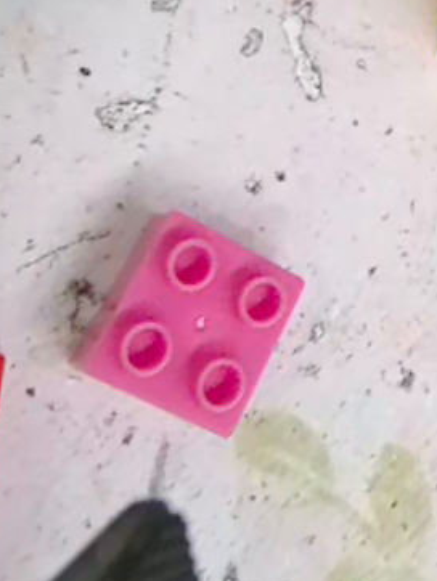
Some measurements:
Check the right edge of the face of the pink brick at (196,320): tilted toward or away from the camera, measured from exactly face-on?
Away
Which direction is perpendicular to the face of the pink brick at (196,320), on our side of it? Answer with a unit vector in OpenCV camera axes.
[0.22, 0.01, -0.97]
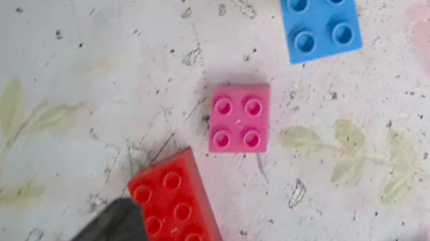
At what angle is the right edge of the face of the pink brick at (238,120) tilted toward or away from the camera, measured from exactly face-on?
Toward by 5°
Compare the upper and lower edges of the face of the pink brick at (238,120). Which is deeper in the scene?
Lower
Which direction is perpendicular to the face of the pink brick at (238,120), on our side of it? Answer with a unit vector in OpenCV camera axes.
[-0.13, 0.21, -0.97]
